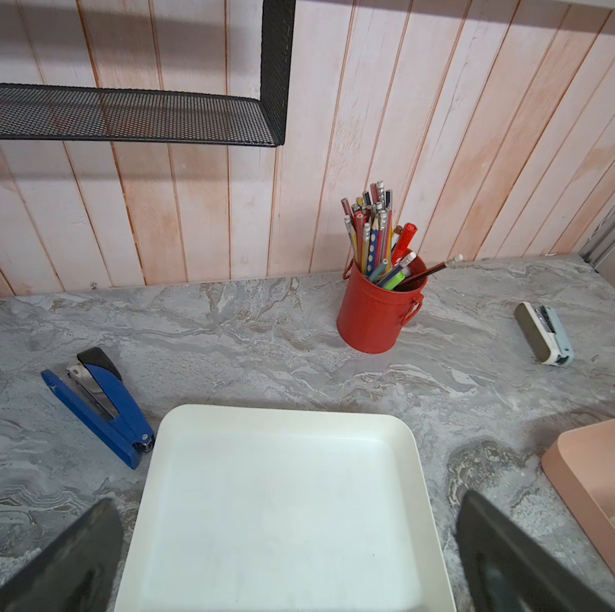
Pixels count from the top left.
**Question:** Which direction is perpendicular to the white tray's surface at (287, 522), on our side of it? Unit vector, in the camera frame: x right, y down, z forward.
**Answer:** x=0.14, y=-0.68, z=-0.72

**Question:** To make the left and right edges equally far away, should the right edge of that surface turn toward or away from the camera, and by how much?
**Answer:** Turn it toward the camera by 5°.

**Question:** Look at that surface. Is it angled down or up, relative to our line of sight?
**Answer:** Up.

